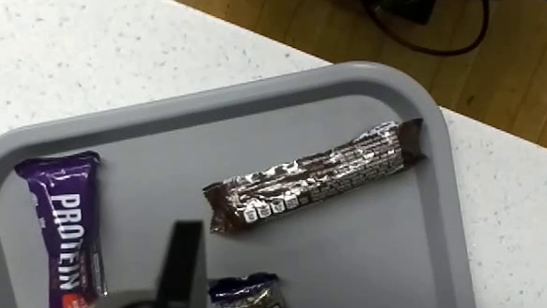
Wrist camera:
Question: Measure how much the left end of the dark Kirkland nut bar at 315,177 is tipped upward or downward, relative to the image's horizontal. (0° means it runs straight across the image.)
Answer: Downward by 20°

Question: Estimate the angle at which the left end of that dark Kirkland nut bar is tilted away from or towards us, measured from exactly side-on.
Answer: Towards us by 2°

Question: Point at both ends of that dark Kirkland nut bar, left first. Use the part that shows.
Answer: 206,217 and 427,136

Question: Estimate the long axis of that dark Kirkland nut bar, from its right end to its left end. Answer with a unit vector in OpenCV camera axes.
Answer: [-0.94, 0.35, 0.01]

